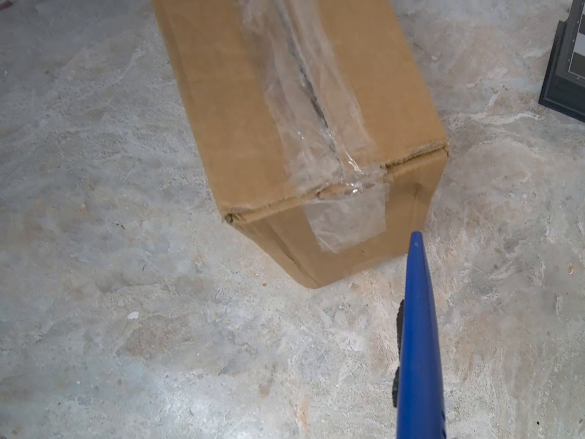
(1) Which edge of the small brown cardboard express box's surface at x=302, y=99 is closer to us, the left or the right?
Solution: right
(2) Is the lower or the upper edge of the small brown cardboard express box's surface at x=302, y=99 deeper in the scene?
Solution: upper
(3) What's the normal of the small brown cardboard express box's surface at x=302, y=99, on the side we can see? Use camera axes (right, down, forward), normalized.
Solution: [-0.24, -0.37, -0.90]
